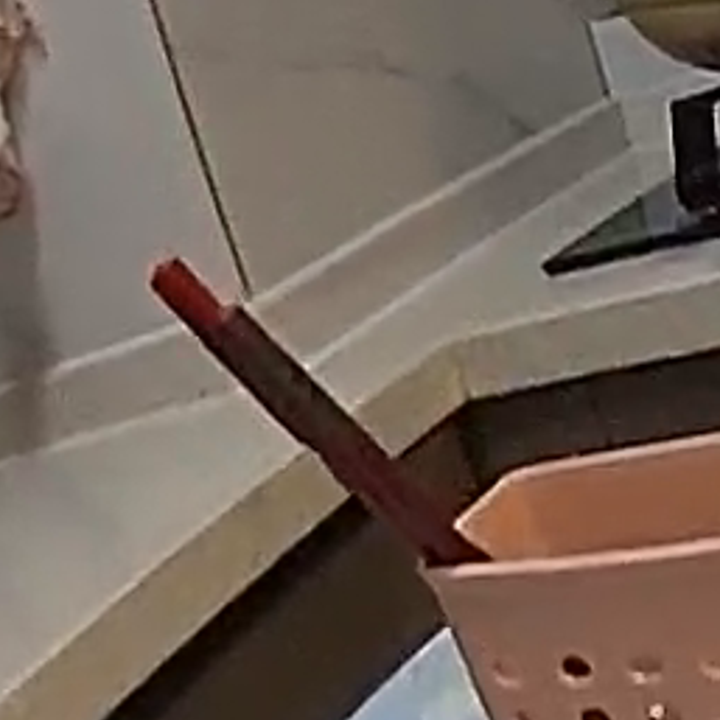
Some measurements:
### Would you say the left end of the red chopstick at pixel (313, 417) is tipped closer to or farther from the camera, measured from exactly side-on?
closer

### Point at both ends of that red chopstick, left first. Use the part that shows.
(158, 264) and (471, 568)

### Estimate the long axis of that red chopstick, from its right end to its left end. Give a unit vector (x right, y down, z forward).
(-0.69, -0.68, -0.25)

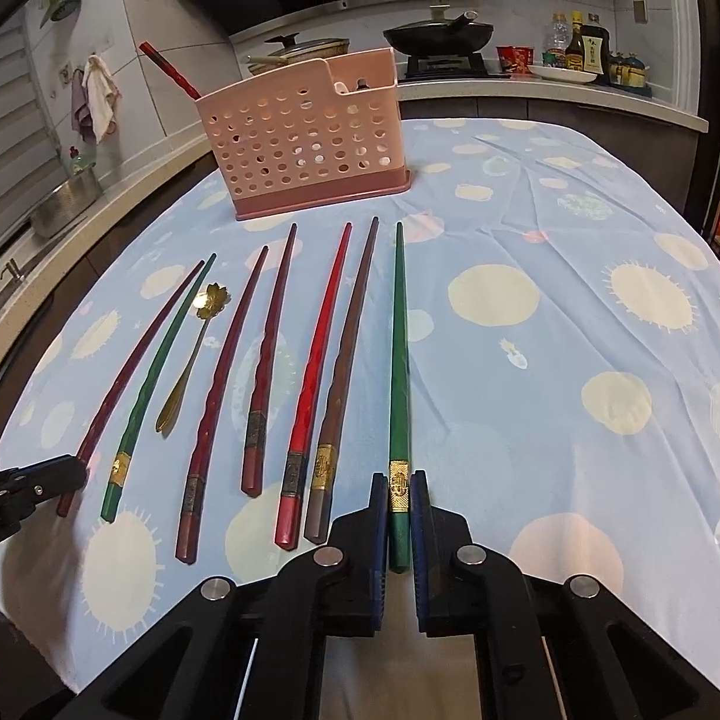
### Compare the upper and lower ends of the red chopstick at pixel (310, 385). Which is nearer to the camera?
lower

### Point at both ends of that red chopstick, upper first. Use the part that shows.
(349, 222) and (284, 549)

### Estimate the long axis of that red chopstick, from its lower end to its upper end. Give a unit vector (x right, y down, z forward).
(0.08, -0.74, 0.67)

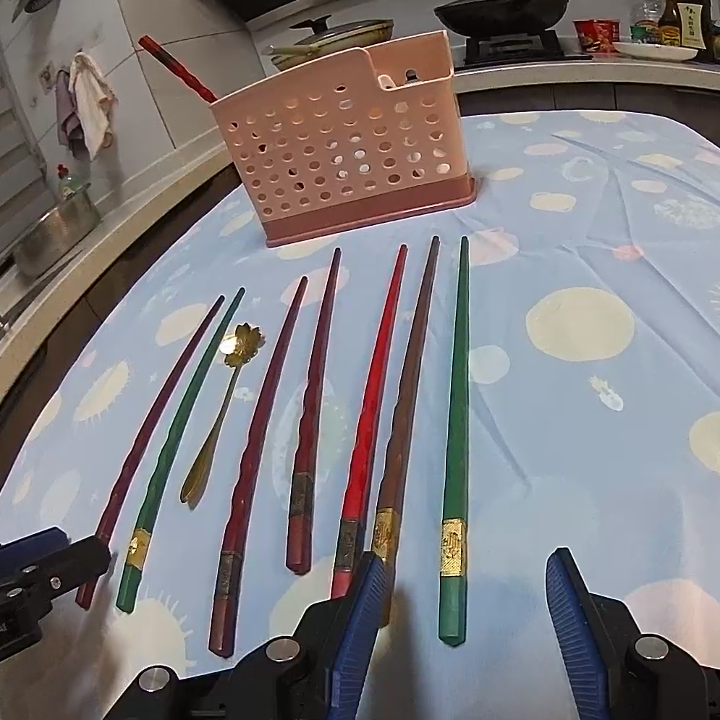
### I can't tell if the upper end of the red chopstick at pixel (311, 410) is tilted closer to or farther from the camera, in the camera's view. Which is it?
farther

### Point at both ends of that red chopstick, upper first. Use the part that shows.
(338, 247) and (297, 574)

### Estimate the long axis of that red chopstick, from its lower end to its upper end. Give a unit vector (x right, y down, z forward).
(0.02, -0.62, 0.78)

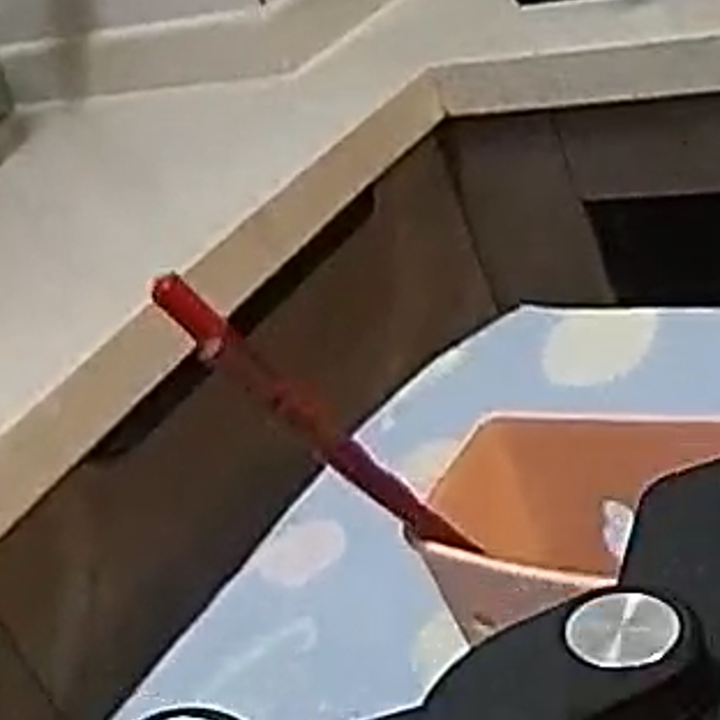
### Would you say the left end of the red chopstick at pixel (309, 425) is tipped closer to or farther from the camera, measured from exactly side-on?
closer

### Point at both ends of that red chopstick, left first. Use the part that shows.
(154, 283) and (471, 559)

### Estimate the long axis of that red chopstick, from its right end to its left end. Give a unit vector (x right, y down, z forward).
(-0.68, -0.61, -0.41)

